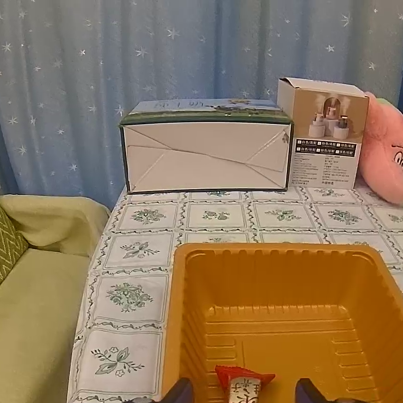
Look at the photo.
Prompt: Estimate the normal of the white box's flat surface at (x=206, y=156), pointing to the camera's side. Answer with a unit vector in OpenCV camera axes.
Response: x=0.00, y=0.41, z=-0.91

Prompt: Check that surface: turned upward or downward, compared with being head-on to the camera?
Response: Downward.

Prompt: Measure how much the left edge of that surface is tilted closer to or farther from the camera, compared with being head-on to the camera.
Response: Closer to the camera by 1°.

